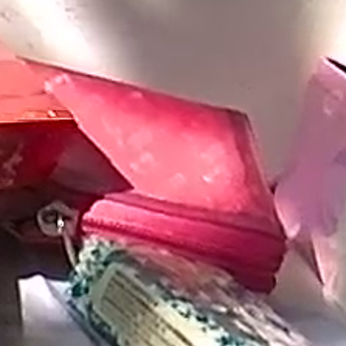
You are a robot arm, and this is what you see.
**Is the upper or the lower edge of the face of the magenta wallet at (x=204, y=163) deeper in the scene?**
Upper

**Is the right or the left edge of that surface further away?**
Right

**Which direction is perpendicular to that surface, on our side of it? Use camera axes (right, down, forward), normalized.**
x=0.35, y=-0.72, z=-0.60

